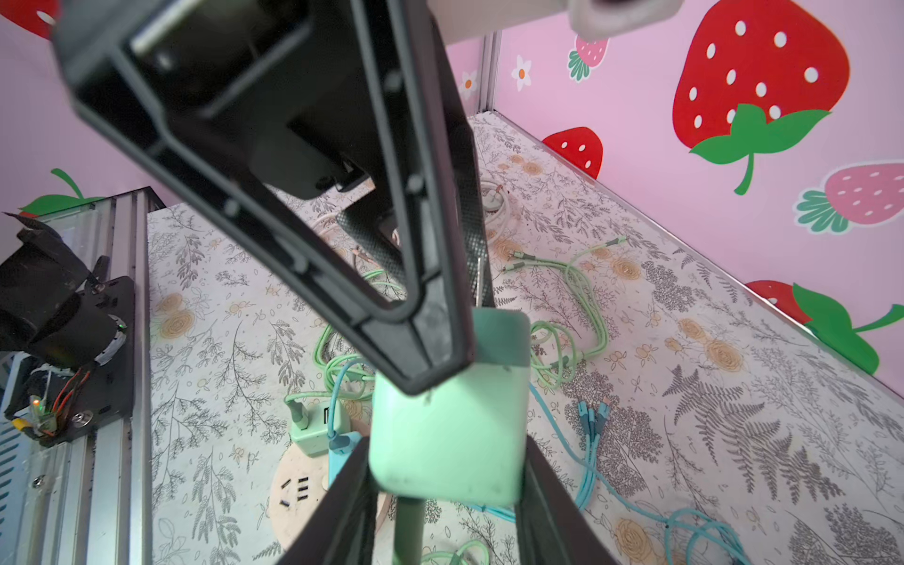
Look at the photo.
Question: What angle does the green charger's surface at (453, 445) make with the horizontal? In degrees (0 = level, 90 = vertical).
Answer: 35 degrees

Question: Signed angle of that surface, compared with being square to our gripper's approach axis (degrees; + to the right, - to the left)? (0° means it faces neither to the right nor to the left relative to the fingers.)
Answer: -3

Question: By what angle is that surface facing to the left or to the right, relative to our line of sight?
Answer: 1 degree to the left

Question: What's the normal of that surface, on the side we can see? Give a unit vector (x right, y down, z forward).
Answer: (-0.02, -0.07, -1.00)

